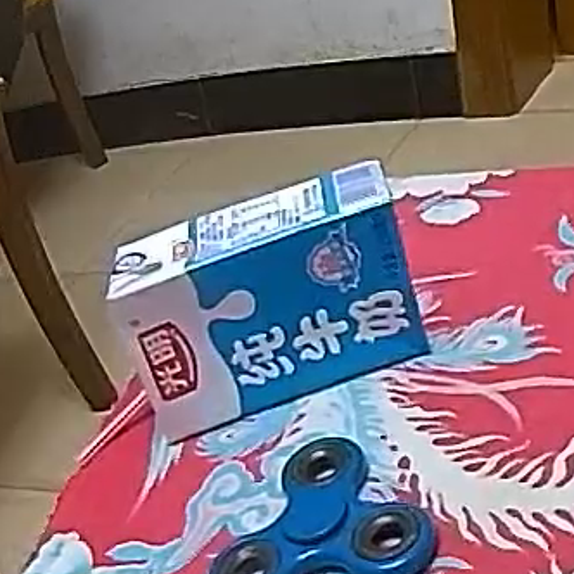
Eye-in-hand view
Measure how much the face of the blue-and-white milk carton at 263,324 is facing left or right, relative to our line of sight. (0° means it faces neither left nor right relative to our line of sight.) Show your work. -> Normal (right, down, forward): x=0.06, y=0.46, z=-0.89
Result: right by 3°
